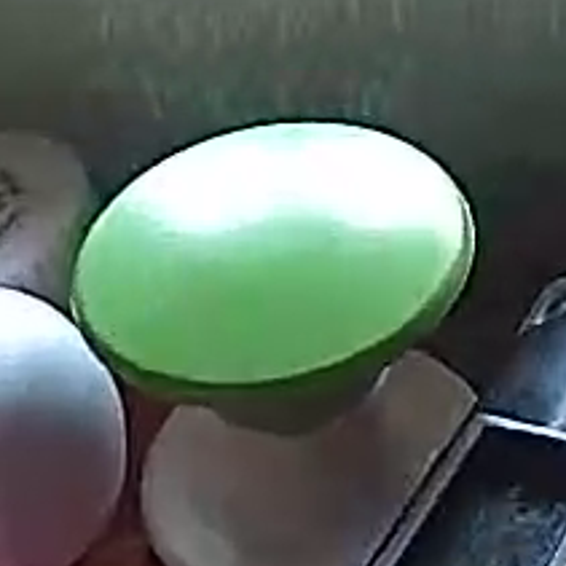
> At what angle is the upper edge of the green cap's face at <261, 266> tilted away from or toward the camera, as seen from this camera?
away from the camera by 47 deg
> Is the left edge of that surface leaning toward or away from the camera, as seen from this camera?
away from the camera
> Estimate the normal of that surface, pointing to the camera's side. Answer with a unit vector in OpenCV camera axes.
x=-0.17, y=-0.72, z=-0.68
